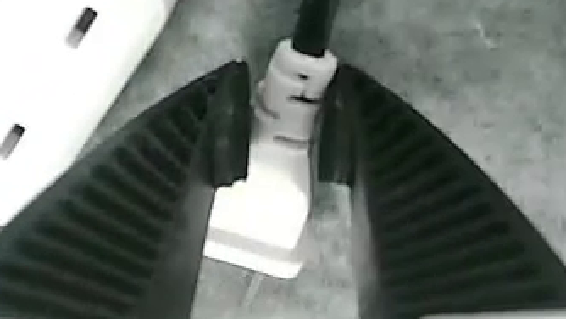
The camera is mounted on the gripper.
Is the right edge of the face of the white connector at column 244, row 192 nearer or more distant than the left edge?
nearer

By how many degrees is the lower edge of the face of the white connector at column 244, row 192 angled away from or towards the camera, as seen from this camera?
29° away from the camera

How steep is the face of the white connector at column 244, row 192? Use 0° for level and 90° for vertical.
13°

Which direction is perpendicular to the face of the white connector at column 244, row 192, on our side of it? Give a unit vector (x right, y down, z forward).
x=-0.20, y=0.43, z=-0.88

